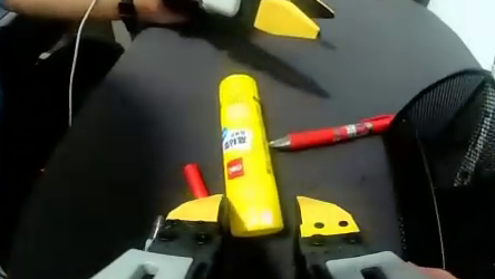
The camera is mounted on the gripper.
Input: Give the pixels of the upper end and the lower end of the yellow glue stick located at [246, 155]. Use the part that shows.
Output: [235, 75] and [259, 235]
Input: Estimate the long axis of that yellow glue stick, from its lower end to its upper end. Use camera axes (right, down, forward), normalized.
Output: [-0.13, -0.85, 0.51]
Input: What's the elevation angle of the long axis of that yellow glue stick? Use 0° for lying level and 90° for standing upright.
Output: 2°
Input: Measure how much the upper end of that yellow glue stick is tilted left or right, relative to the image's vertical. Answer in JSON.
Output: {"direction": "left", "degrees": 9}
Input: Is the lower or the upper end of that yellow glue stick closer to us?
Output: lower
